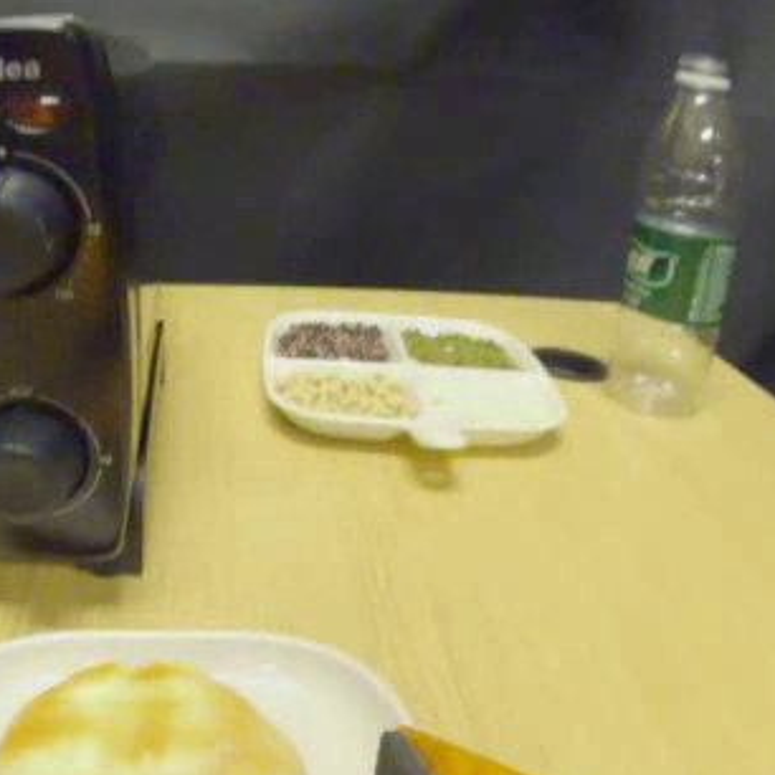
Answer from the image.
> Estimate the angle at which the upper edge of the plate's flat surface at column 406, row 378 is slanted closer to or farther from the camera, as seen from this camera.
Farther from the camera by 65°
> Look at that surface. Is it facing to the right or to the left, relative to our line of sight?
To the right
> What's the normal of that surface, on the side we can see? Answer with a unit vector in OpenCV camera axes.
[0.09, -0.90, -0.43]
